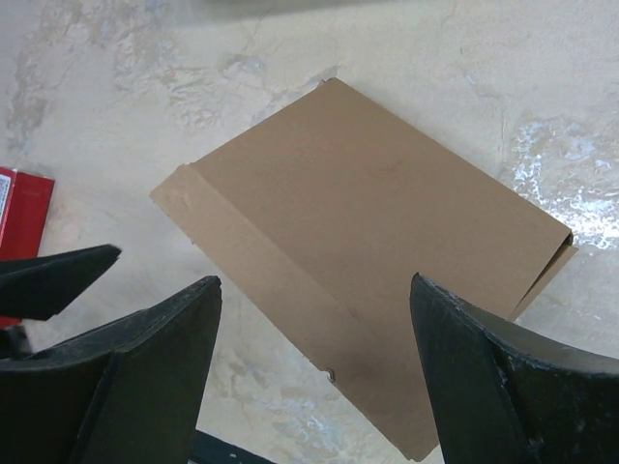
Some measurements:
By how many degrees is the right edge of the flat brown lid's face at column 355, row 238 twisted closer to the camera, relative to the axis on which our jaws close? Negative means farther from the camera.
-3
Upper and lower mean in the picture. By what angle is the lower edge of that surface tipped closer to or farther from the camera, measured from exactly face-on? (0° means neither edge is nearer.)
33° closer
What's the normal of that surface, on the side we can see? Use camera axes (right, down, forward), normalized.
x=0.04, y=-0.55, z=-0.83
